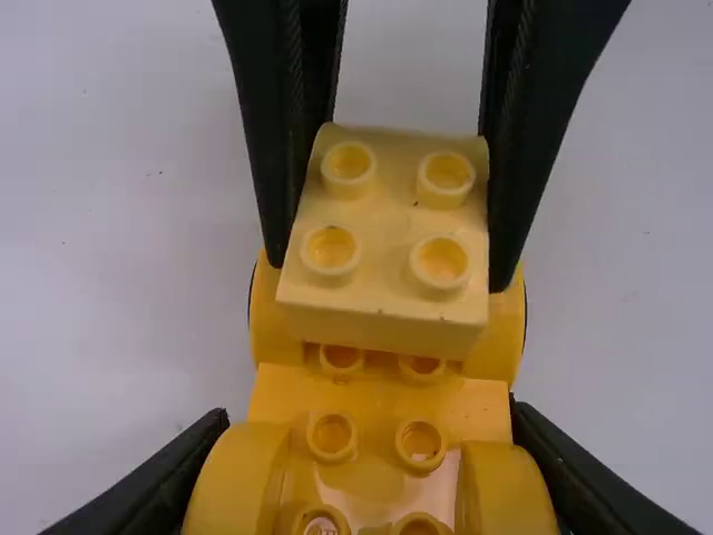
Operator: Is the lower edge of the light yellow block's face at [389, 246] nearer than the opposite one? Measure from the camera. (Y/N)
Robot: Y
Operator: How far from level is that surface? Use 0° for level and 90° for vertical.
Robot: 11°.
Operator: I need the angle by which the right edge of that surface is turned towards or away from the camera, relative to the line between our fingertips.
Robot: Towards by 2°.
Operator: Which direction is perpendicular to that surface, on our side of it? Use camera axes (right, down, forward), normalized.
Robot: (-0.06, -0.39, -0.92)
